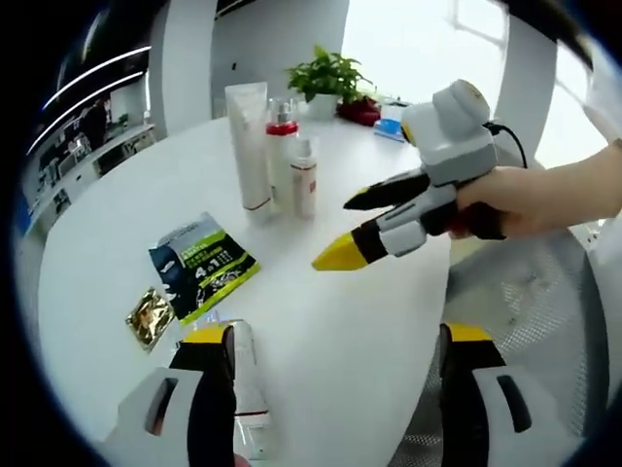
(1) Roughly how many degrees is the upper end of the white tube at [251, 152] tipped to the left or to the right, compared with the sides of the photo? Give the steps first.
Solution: Ends: upper [246, 83]; lower [261, 221]
Result: Left by 6 degrees.
